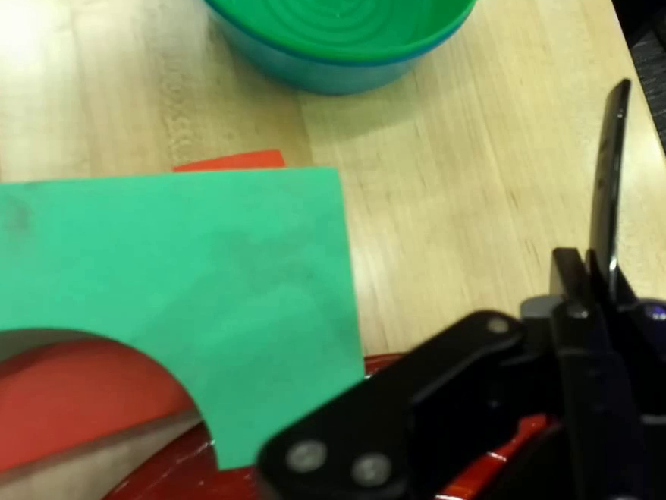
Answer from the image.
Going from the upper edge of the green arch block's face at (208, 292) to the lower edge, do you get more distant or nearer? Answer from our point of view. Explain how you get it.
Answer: Normal (right, down, forward): x=0.08, y=-0.21, z=-0.98
Result: nearer
